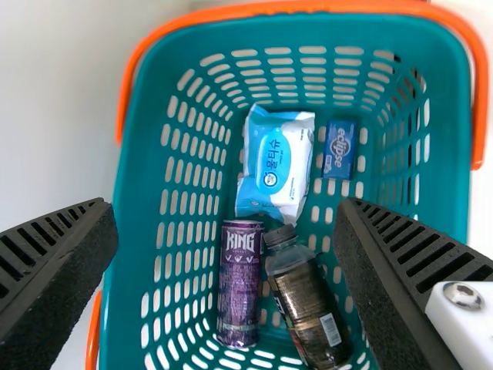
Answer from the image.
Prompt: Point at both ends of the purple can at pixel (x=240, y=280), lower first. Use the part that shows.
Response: (x=238, y=348) and (x=241, y=220)

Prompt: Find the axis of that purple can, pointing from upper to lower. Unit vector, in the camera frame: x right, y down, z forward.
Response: [-0.03, 1.00, -0.08]

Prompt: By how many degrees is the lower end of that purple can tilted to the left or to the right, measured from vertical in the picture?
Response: 2 degrees to the left

